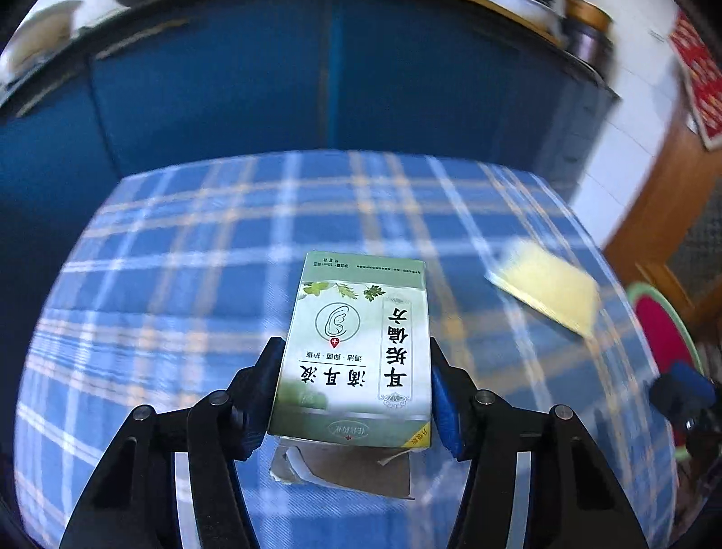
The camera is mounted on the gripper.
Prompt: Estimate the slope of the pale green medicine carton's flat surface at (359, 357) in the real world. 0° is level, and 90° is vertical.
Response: 2°.

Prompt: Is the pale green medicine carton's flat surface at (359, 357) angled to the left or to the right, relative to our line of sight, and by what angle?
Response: 2° right.

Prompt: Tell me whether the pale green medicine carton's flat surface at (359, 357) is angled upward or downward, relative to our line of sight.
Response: Up.

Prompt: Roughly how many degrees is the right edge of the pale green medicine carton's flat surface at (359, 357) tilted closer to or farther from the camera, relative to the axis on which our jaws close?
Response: 0°.

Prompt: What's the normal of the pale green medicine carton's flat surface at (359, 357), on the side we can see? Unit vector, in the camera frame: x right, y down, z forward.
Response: x=0.03, y=-0.64, z=-0.77

